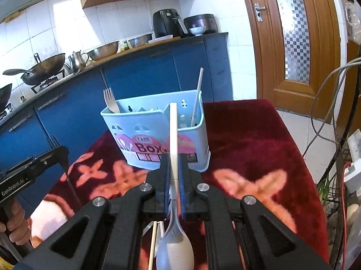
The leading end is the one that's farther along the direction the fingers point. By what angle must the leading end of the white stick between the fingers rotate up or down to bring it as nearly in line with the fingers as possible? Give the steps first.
Ends: upper [173, 102]; lower [174, 199]
Axis, lower to upper (right, down, forward): [-0.03, -0.94, 0.35]
Fingers: [-0.05, -0.35, 0.93]
Result: Turn it 49 degrees down.
